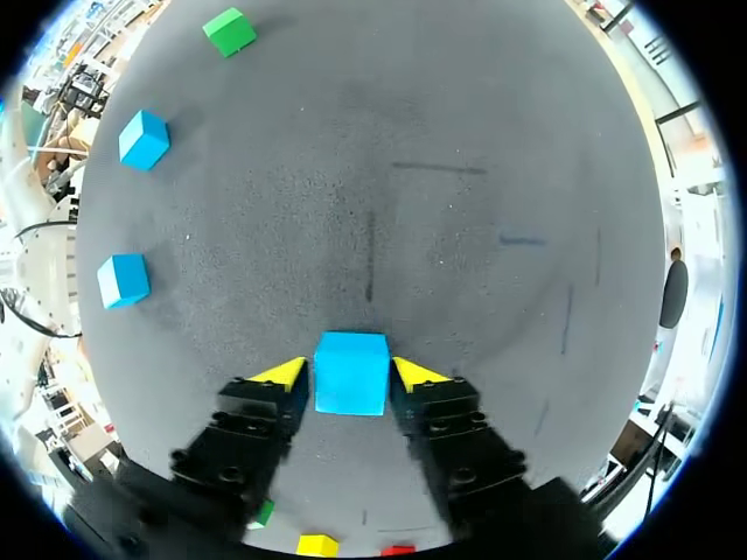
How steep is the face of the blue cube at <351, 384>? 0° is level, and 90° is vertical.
3°

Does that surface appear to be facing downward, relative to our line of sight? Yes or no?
yes

